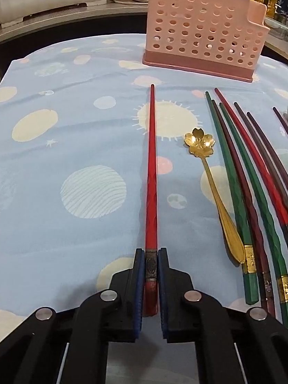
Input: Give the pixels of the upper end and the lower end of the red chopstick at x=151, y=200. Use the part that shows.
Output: x=152, y=84 and x=151, y=316
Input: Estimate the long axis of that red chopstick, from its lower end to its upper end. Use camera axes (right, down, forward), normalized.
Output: x=0.03, y=-0.82, z=0.58
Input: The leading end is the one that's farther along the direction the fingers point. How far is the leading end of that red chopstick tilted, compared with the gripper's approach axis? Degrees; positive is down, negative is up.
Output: -41
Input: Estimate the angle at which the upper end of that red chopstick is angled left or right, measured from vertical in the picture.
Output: 0 degrees
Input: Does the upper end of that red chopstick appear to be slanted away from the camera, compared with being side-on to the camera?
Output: yes
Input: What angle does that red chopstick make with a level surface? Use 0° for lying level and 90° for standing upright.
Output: 2 degrees
